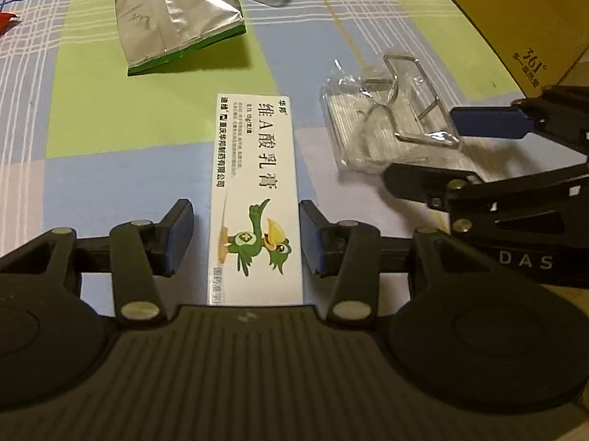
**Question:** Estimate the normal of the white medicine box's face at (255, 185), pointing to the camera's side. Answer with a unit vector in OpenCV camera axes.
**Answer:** x=0.17, y=-0.31, z=-0.94

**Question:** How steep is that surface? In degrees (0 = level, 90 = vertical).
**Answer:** 2°

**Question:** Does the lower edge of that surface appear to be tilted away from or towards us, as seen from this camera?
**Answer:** Towards us

